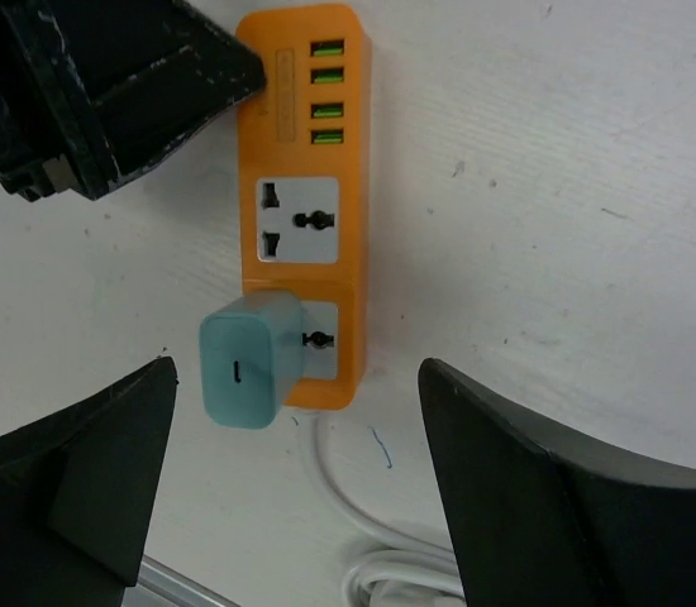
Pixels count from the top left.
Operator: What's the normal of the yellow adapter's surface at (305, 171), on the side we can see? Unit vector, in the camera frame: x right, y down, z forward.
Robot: x=-0.14, y=0.20, z=-0.97
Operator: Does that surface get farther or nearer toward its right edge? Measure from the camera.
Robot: Nearer.
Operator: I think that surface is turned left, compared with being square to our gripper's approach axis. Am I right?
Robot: Yes.
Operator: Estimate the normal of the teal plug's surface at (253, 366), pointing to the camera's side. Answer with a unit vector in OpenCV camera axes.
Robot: x=-0.08, y=0.23, z=-0.97
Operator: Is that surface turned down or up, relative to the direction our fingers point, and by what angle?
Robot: 36° up.
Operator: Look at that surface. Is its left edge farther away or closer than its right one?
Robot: Farther away.
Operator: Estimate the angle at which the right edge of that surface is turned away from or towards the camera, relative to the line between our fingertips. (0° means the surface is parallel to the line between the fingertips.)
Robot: 9° towards.
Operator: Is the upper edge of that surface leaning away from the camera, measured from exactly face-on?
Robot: No.
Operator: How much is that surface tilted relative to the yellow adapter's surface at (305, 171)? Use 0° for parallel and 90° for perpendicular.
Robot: 4°.
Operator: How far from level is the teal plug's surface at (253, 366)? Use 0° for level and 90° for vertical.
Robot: 5°.
